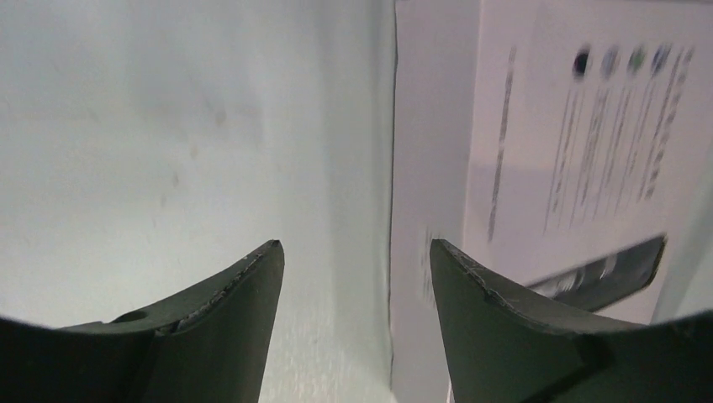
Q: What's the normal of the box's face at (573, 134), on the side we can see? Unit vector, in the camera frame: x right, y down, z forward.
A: [0.41, 0.32, -0.85]
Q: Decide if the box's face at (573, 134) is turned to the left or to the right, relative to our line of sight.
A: to the right
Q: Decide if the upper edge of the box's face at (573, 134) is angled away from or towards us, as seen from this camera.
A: towards us
